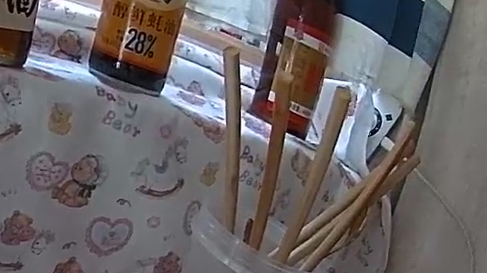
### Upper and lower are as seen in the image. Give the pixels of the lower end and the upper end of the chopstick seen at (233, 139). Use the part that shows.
(228, 232) and (230, 46)

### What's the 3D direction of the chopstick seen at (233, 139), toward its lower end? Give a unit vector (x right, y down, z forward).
(-0.05, 0.78, 0.63)

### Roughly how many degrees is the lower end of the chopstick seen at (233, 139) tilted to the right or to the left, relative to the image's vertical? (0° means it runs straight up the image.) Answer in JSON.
{"direction": "left", "degrees": 1}

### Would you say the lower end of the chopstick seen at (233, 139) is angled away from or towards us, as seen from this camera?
Away.

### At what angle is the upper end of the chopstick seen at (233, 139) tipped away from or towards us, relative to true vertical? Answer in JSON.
{"direction": "towards", "degrees": 34}

